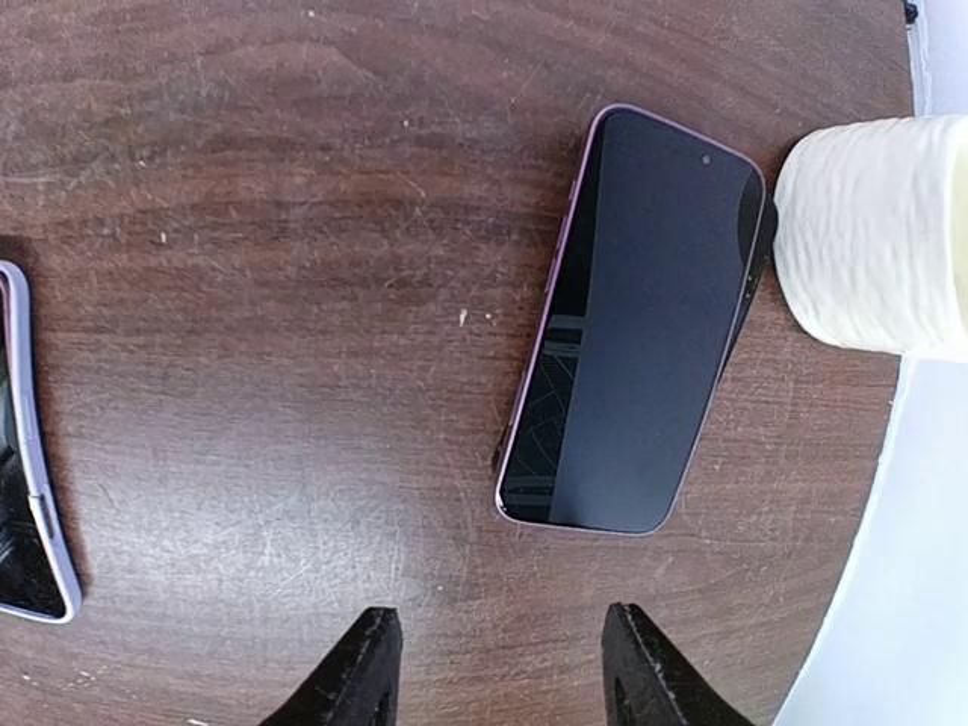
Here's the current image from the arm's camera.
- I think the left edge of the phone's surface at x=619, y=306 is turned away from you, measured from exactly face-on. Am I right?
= No.
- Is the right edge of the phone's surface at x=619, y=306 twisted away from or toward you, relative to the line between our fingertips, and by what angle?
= Away from me by 13 degrees.
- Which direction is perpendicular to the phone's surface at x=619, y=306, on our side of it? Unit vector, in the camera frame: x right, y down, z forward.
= (0.21, 0.23, -0.95)
